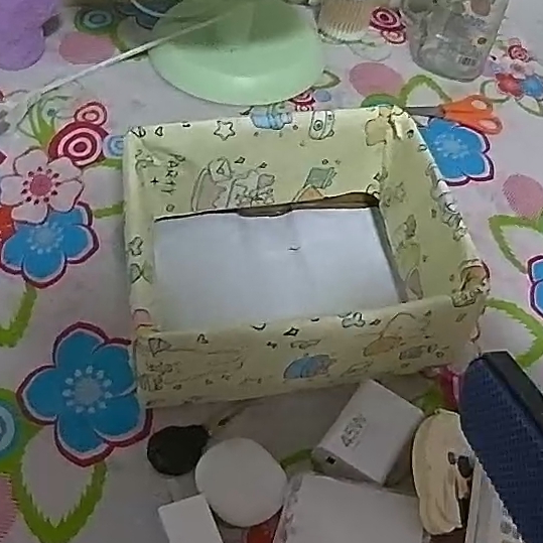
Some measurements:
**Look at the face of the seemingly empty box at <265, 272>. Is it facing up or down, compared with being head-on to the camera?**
Up.

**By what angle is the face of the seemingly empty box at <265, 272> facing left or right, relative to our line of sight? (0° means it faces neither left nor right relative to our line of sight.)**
9 degrees right.

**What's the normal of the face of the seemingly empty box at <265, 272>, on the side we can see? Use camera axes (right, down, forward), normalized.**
x=0.14, y=-0.53, z=-0.84

